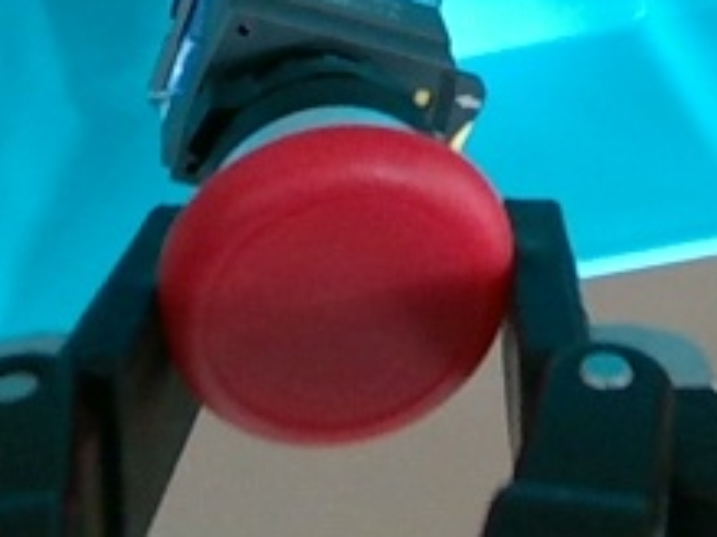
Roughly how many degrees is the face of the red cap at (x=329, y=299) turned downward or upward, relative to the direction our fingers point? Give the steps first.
Normal (right, down, forward): [0.10, 0.54, -0.84]
Fingers: [0.06, -0.43, 0.90]
Result: 8 degrees down.
